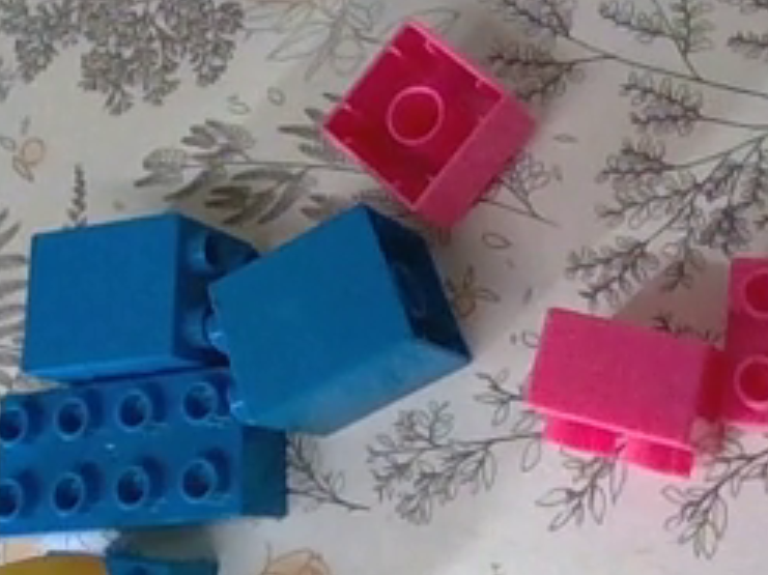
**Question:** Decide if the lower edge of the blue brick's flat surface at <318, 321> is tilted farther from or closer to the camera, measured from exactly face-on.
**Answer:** closer to the camera

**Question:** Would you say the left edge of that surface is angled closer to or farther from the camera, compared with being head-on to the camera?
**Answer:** farther from the camera

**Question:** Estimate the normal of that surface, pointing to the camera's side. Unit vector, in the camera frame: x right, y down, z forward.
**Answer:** x=-0.42, y=-0.20, z=-0.88

